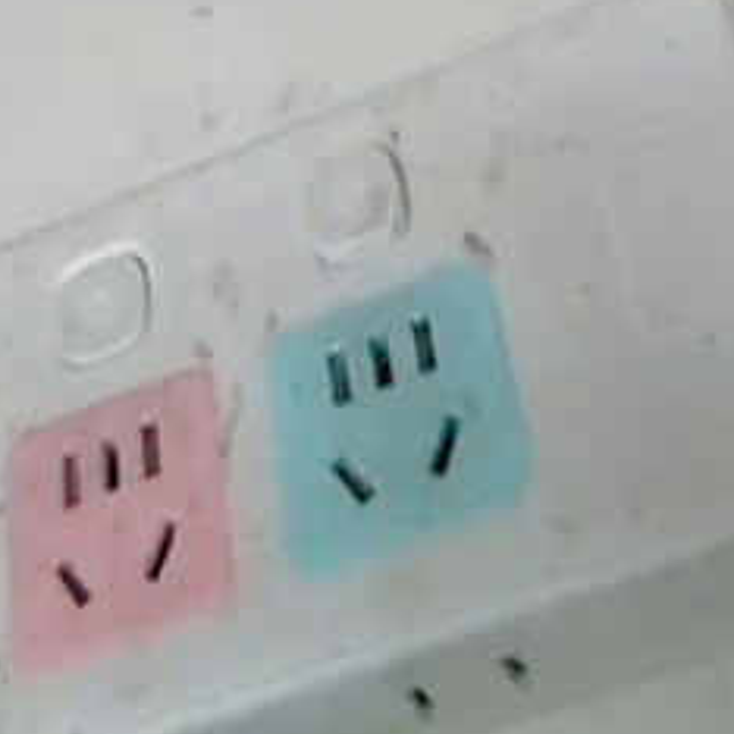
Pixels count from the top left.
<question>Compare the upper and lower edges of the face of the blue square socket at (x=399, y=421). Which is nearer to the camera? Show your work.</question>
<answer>Normal (right, down, forward): x=-0.39, y=-0.45, z=-0.80
Result: lower</answer>
